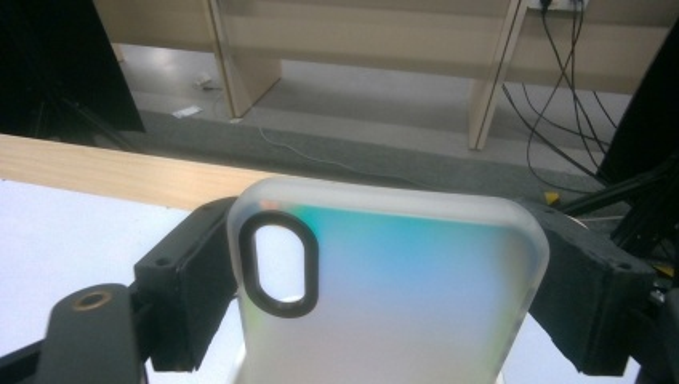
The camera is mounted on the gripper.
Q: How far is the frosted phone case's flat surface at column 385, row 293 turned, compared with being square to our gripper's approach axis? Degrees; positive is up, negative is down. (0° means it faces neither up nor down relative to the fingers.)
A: -8
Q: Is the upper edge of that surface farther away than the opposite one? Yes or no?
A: No
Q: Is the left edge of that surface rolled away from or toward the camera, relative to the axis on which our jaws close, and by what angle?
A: 6 degrees away
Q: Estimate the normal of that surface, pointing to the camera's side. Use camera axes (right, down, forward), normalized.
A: x=-0.10, y=0.43, z=-0.90
